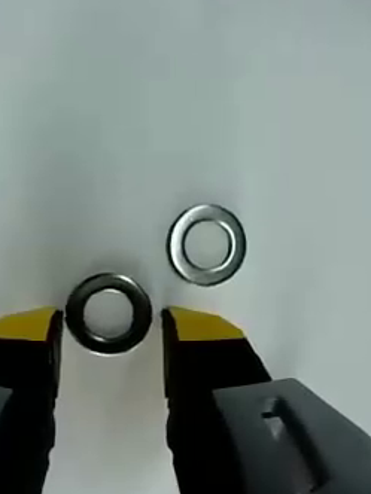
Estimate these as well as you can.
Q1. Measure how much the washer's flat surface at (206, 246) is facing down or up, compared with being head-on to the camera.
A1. up by 5 degrees

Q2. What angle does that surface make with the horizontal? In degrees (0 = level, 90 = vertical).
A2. 0 degrees

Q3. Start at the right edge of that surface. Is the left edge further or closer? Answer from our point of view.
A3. closer

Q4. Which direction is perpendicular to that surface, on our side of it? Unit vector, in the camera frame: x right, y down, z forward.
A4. [0.23, -0.07, -0.97]

